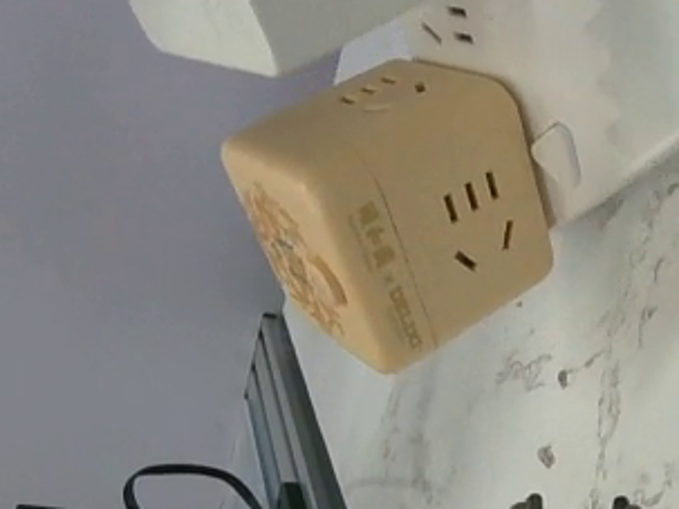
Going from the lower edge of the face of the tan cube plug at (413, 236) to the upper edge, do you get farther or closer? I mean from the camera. closer
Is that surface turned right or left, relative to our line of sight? right
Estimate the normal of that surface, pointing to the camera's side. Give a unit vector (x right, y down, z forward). [0.44, 0.24, -0.87]
